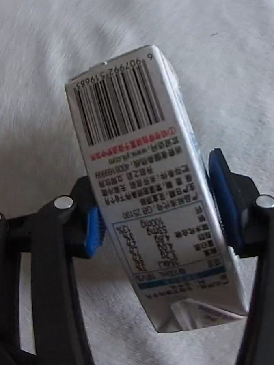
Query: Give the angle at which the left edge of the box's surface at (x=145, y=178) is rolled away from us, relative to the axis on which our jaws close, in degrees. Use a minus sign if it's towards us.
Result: 6
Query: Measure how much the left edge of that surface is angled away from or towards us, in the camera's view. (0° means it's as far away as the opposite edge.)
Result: 11 deg away from us
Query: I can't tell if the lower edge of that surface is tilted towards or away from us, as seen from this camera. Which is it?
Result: away from us
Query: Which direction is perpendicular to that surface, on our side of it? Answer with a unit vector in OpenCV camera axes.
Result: (-0.22, 0.15, -0.96)
